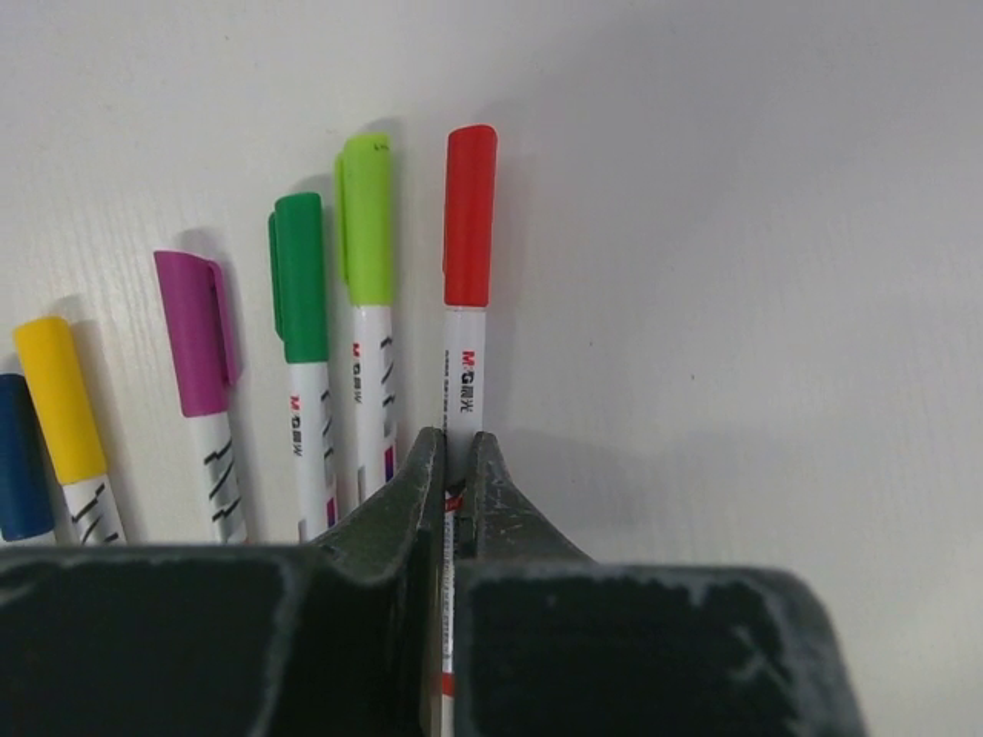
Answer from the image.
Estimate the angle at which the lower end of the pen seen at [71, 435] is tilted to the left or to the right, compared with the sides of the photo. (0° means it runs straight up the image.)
16 deg right

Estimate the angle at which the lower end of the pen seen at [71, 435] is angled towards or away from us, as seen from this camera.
0 deg

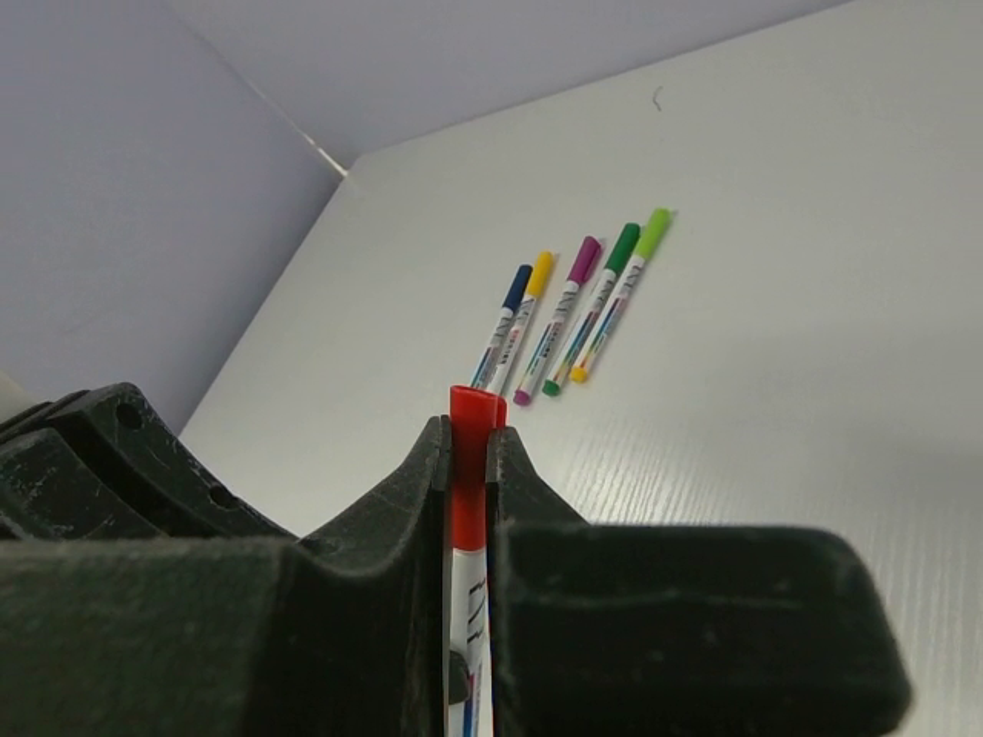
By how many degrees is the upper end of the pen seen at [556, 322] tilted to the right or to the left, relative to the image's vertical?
25 deg right

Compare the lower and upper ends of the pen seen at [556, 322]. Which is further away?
upper

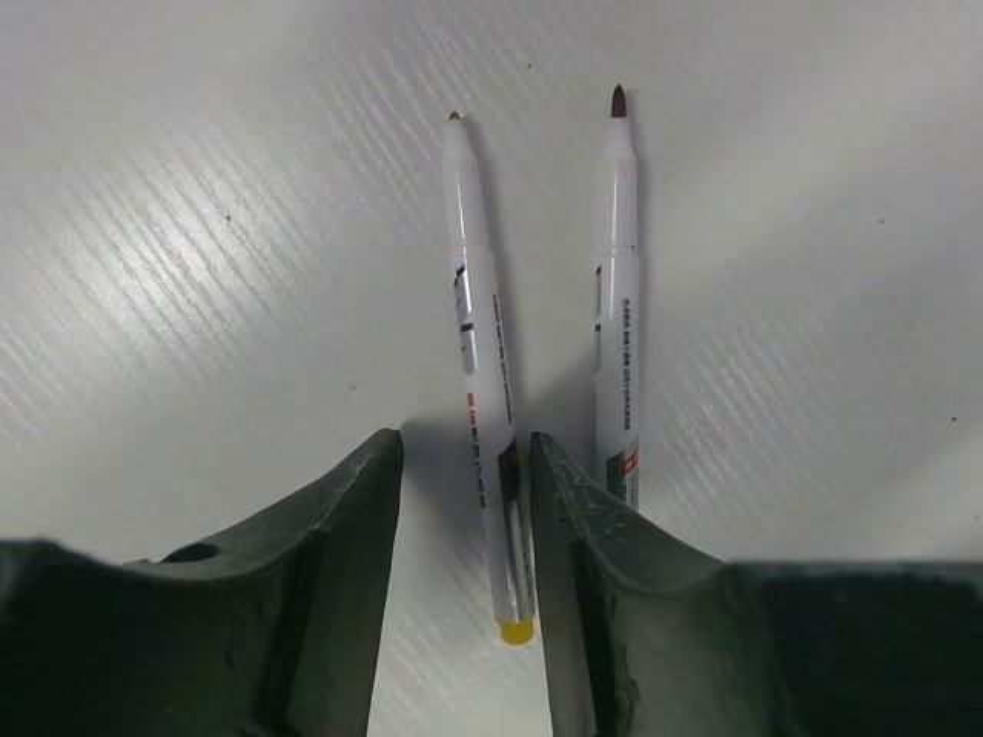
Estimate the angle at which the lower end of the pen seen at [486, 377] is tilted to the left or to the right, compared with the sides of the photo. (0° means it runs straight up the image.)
7 deg right

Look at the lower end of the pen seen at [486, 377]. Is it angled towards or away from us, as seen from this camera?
away

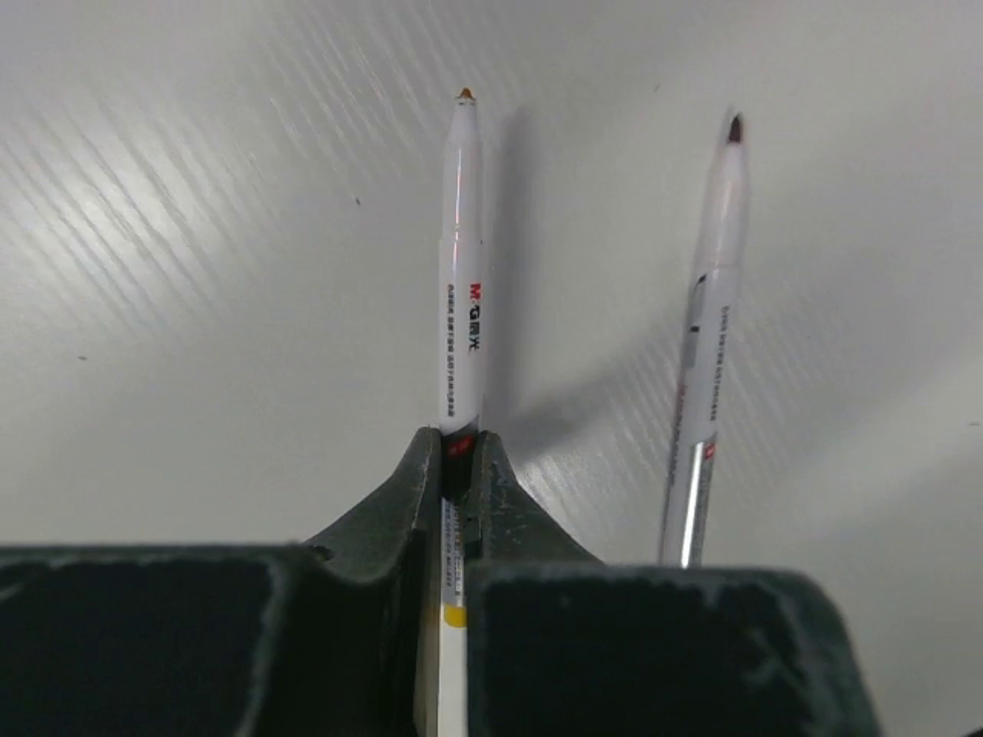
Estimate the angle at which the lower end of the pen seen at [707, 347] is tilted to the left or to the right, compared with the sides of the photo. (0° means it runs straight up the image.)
8 deg left

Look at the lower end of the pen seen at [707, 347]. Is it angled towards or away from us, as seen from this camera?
away

